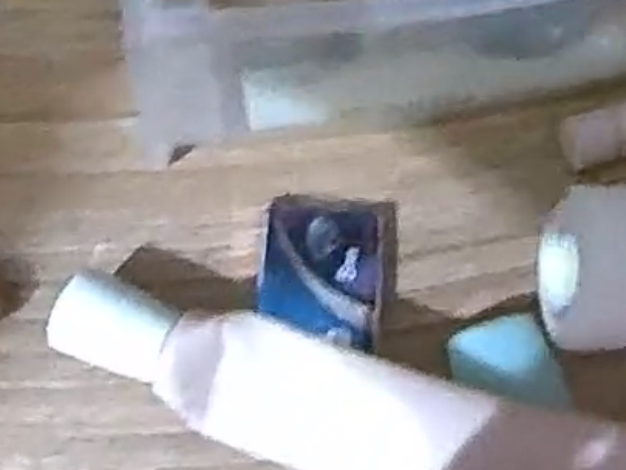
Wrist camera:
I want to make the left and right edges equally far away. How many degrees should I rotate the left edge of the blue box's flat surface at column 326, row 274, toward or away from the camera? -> Turn it 7 deg away from the camera
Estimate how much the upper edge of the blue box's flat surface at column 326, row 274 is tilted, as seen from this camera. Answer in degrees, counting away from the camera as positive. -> 14
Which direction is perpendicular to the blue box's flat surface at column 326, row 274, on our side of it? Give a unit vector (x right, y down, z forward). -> (0.11, -0.28, -0.96)
